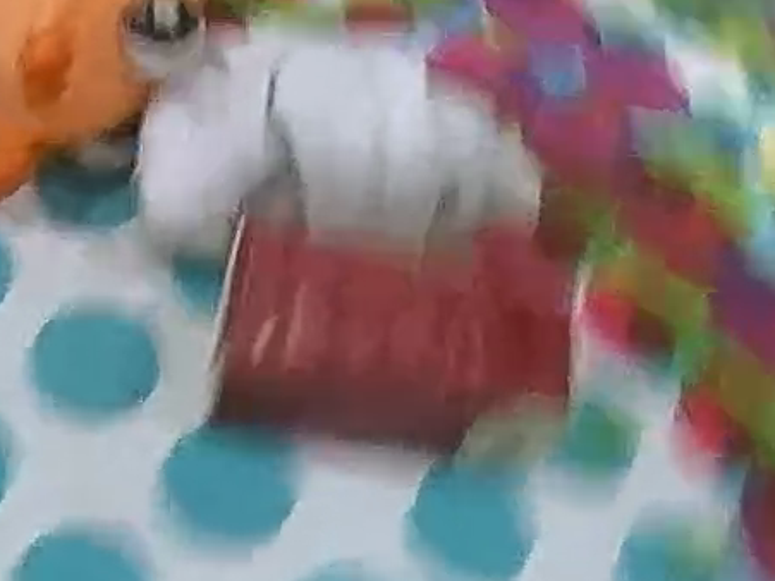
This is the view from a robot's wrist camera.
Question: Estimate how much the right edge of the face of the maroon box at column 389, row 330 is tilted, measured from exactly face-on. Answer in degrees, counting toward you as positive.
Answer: -17

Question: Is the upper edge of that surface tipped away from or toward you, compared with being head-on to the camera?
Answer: Away from me.

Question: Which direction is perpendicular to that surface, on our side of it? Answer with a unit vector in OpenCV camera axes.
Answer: (0.27, -0.46, -0.85)

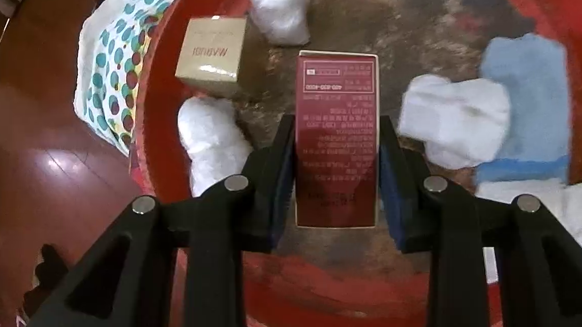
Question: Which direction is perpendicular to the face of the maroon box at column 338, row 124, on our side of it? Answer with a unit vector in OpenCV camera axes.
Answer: (-0.20, 0.07, -0.98)

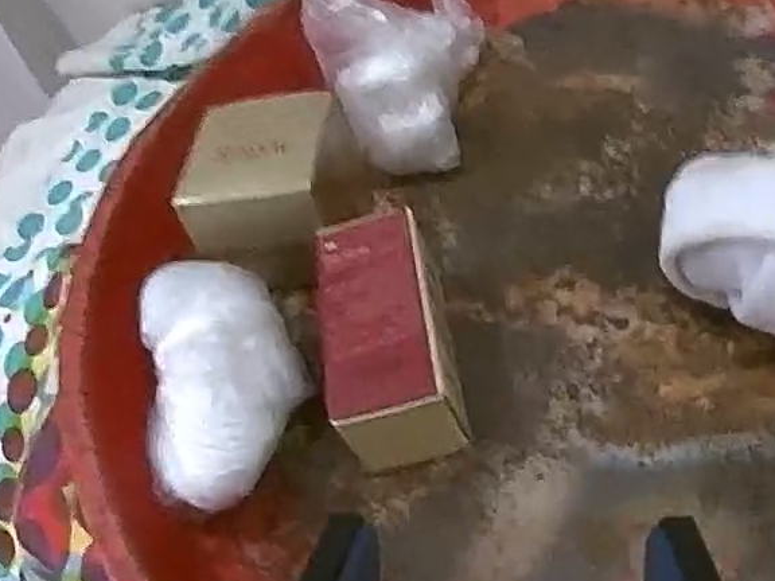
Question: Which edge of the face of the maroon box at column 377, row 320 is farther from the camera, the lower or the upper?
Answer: The upper edge.

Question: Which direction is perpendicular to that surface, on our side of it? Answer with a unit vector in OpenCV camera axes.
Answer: (-0.31, -0.56, -0.76)

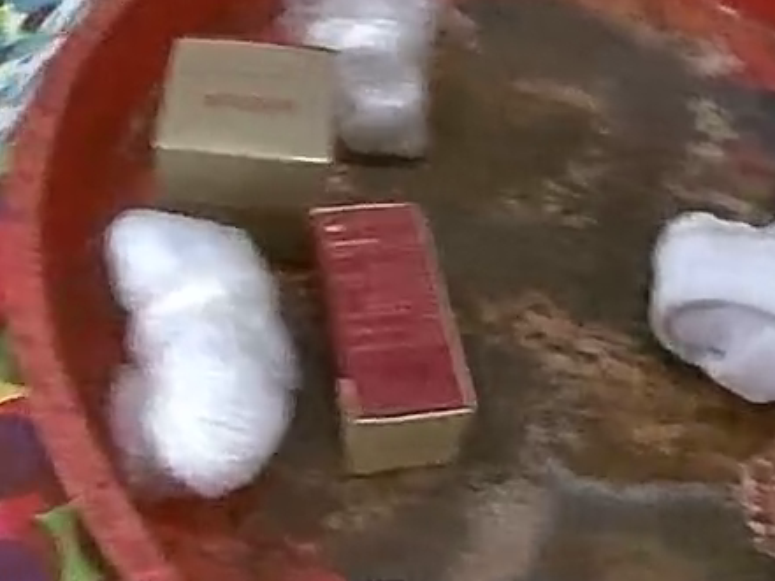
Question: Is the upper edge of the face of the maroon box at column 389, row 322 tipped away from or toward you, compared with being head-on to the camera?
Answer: Away from me.

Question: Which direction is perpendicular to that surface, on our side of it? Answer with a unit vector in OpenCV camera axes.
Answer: (0.11, -0.55, -0.83)

